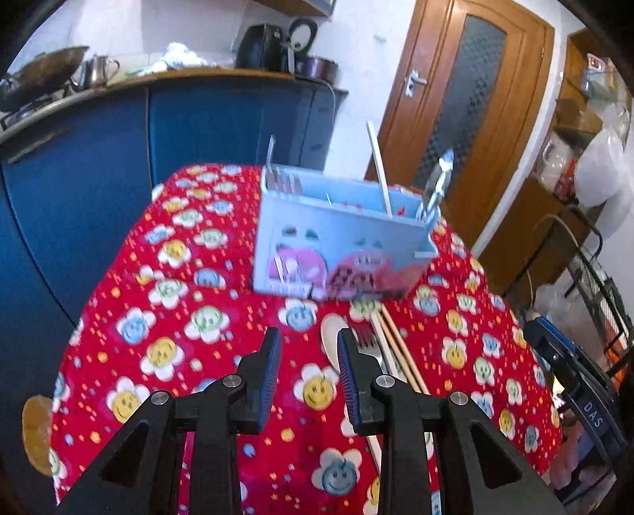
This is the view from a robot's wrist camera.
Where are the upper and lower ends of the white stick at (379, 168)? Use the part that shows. (368, 121) and (388, 215)
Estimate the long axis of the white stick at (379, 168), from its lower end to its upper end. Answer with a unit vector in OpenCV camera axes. (-0.18, -0.97, -0.14)
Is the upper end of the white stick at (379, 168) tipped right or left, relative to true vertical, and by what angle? Left by 33 degrees
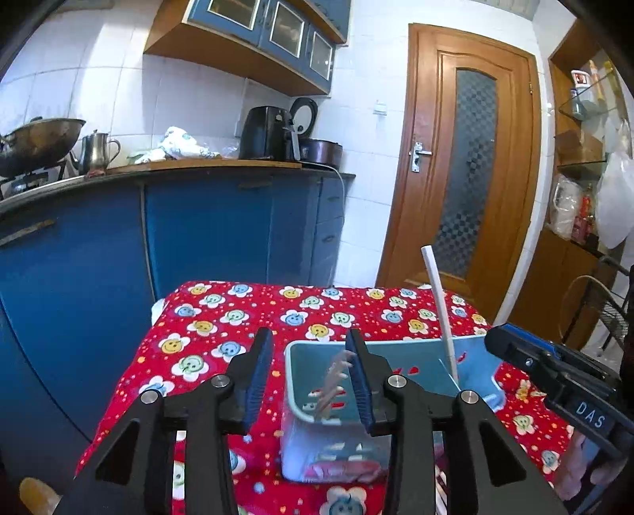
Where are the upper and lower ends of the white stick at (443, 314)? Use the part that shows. (424, 246) and (455, 384)
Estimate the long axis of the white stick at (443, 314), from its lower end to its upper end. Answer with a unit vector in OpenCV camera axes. (-0.24, -0.95, 0.21)
